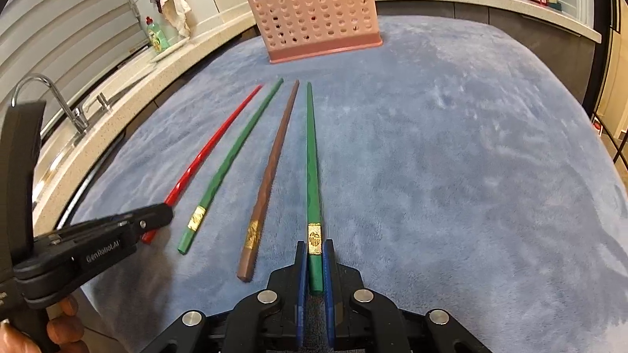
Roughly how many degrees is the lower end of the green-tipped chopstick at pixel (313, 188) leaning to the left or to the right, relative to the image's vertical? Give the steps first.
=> Ends: lower (317, 294); upper (309, 82)
Result: 2° to the right
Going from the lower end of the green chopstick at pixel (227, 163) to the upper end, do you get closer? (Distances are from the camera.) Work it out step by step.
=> Ends: upper (283, 78); lower (180, 253)
Axis, lower to upper (right, down, forward): x=0.23, y=-0.75, z=0.62
Result: no
